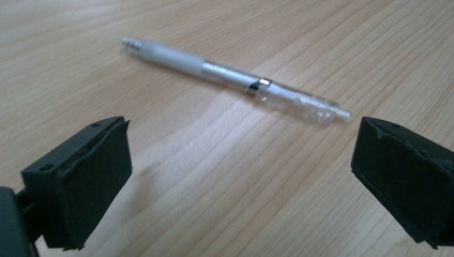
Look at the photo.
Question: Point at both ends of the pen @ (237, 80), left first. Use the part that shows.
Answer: (122, 39) and (349, 121)

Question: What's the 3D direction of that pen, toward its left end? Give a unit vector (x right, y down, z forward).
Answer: x=-0.94, y=-0.34, z=-0.01

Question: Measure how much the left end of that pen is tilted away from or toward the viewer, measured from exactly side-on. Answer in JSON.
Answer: {"direction": "away", "degrees": 1}

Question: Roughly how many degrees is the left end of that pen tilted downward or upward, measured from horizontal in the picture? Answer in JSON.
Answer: {"direction": "up", "degrees": 20}

